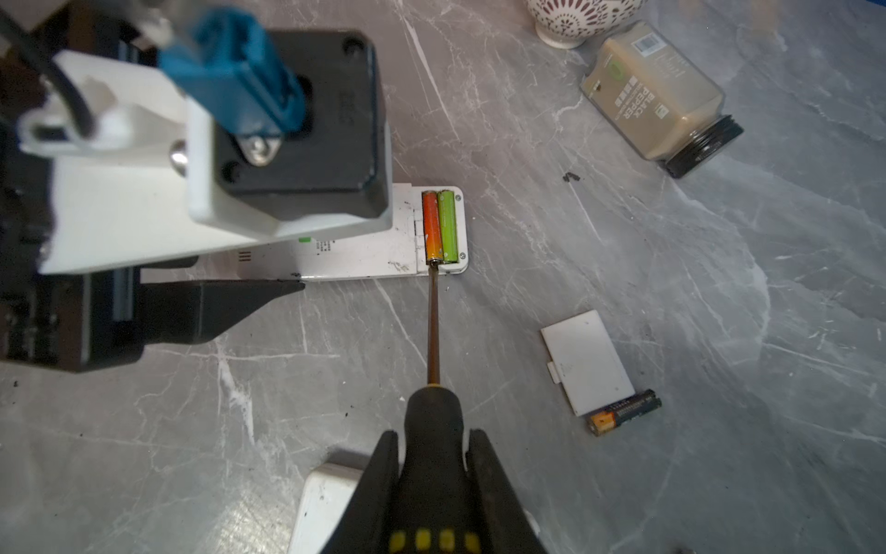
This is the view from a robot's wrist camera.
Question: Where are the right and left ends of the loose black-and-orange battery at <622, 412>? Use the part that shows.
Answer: <657, 395> and <589, 428>

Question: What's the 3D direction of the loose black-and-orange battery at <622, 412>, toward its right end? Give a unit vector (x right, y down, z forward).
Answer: [0.93, -0.33, 0.14]

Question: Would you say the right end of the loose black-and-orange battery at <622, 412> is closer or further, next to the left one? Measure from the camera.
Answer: Further.

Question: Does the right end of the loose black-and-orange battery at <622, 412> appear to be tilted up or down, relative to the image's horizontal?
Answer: Up.

